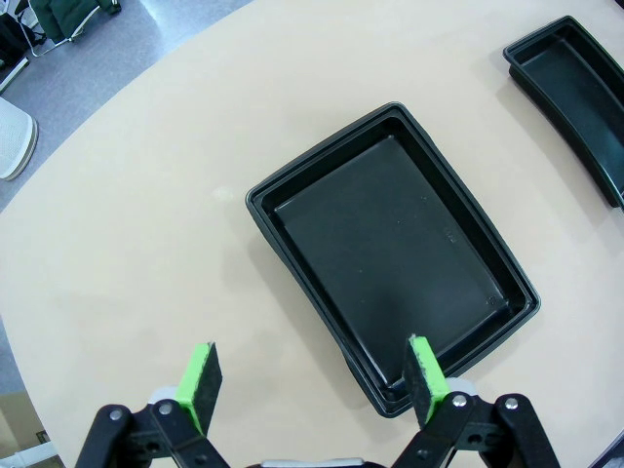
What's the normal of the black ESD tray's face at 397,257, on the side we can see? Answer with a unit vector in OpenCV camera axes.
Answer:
x=-0.11, y=-0.17, z=-0.98
